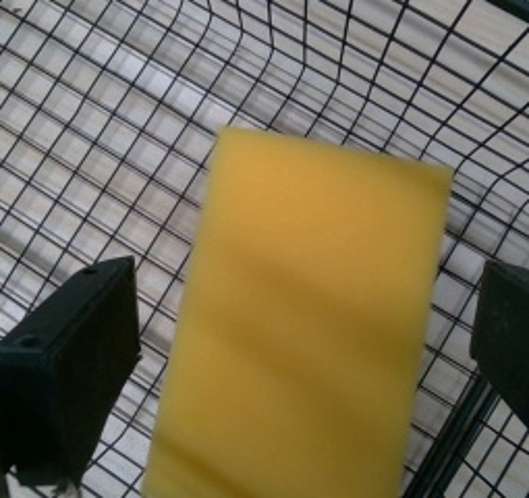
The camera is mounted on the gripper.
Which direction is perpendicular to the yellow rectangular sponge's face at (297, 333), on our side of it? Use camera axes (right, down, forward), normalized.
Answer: [-0.03, -0.11, -0.99]
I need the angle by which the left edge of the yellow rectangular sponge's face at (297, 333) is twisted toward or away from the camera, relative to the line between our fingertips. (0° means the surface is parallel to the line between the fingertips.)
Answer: Away by 3°
